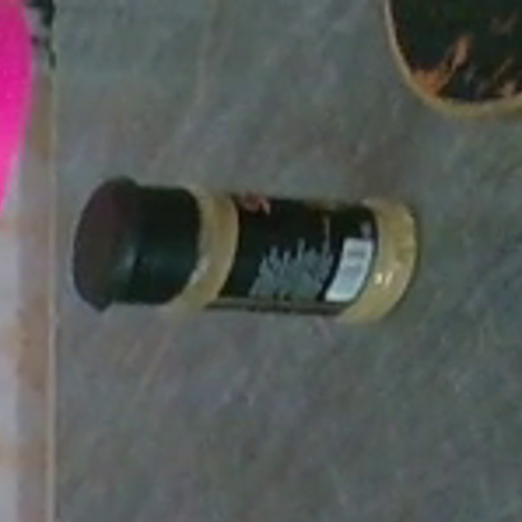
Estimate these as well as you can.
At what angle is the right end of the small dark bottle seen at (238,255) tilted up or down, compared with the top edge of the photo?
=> 4° down
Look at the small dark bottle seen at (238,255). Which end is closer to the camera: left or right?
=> left
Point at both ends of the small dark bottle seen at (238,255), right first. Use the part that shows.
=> (415,268) and (73,242)
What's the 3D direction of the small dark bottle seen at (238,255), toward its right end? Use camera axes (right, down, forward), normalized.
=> [0.85, 0.13, 0.50]
